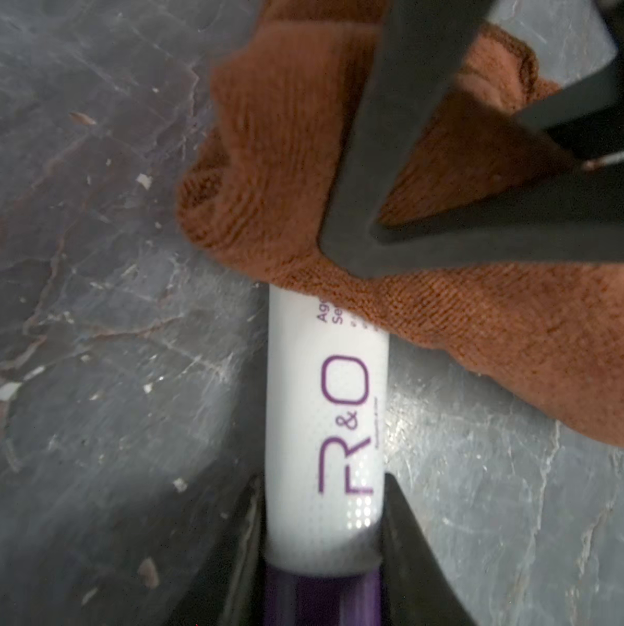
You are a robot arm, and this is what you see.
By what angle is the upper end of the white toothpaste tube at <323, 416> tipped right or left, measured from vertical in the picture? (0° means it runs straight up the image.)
2° left.
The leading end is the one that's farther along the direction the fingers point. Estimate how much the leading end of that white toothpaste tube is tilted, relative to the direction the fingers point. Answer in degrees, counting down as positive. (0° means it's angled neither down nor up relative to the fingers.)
-40
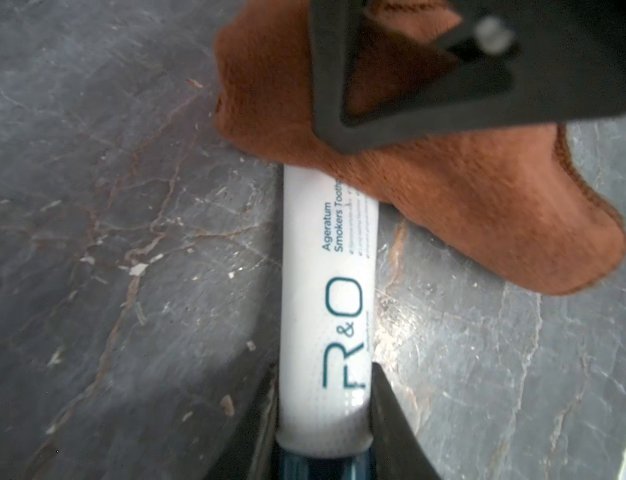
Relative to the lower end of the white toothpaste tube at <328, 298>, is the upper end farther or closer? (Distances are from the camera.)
Farther.
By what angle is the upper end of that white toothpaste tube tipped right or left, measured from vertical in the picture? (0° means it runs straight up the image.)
5° right.
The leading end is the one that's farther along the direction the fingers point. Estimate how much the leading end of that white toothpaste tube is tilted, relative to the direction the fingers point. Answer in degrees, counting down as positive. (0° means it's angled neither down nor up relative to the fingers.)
-39
